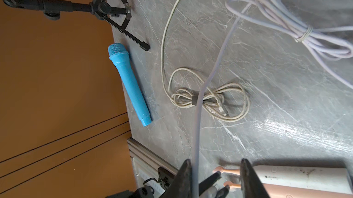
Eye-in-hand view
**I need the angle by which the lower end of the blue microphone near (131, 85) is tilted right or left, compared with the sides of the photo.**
22 degrees right

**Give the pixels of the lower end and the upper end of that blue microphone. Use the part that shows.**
(147, 125) and (114, 43)

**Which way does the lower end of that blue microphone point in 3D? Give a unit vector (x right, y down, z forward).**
x=0.39, y=0.92, z=0.06

